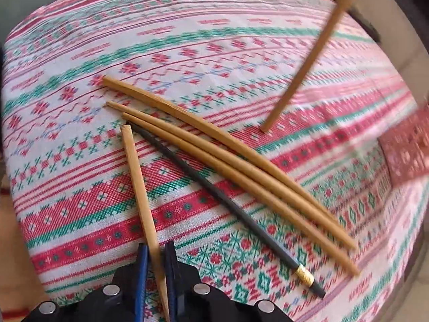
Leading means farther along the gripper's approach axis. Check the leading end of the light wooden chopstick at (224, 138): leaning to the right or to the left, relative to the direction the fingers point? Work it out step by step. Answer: Ends: left (102, 79); right (332, 219)
Axis, right to left (right, down, forward): [-0.85, -0.52, 0.04]
Fingers: [-0.27, -0.07, 0.96]
Result: Left
